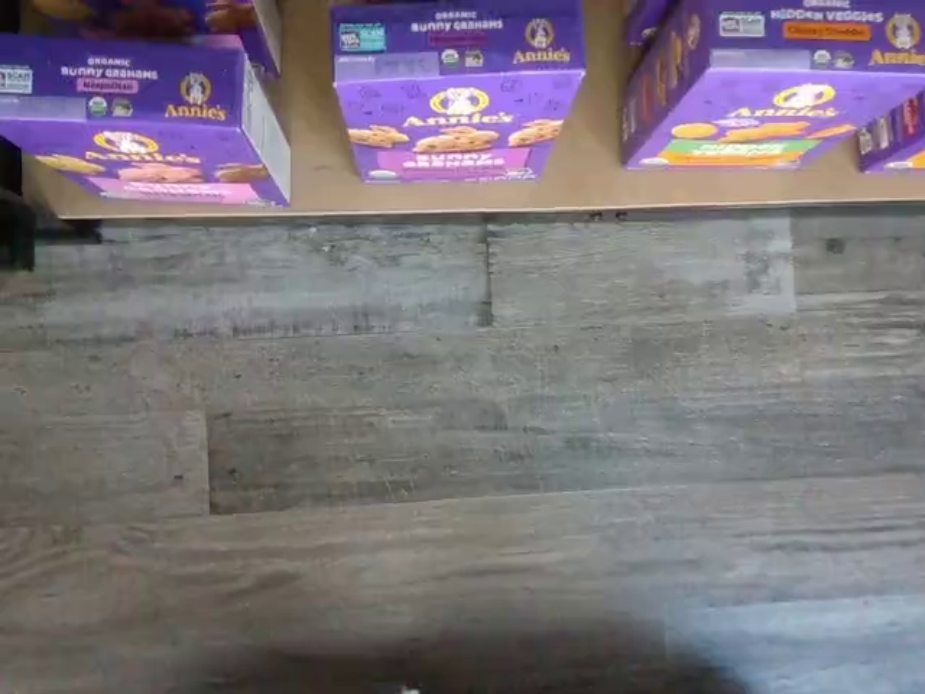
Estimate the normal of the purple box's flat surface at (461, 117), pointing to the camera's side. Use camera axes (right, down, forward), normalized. (0.06, 0.99, -0.11)
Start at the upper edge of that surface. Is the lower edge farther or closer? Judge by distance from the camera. farther
